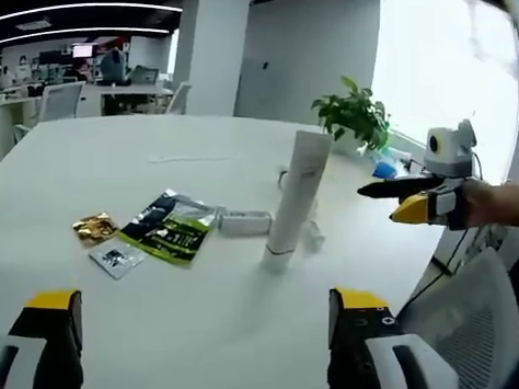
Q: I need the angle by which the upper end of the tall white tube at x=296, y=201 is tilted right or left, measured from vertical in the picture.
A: 19° right
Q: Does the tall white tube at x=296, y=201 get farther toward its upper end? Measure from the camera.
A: no
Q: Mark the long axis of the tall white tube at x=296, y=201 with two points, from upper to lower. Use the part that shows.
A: x=317, y=131 and x=269, y=270
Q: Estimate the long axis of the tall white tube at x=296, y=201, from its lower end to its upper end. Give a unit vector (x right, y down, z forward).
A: (0.23, -0.87, -0.45)
